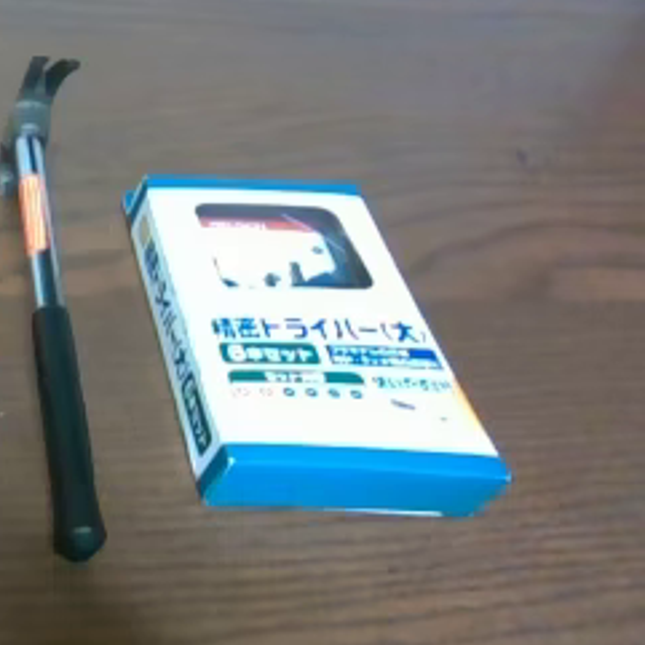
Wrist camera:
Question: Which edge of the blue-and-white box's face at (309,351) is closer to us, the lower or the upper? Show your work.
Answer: Normal (right, down, forward): [0.37, -0.70, -0.61]
Result: The lower edge.

